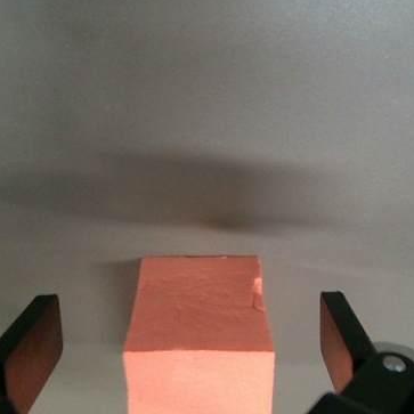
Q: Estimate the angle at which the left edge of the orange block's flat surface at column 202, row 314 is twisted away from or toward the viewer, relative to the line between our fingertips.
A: 1 deg toward
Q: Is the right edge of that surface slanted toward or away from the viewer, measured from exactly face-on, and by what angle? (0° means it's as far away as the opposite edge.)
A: 1 deg toward
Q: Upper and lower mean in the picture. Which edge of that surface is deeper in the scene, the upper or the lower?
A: upper
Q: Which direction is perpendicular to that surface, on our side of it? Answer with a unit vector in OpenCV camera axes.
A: x=-0.01, y=-0.87, z=-0.49
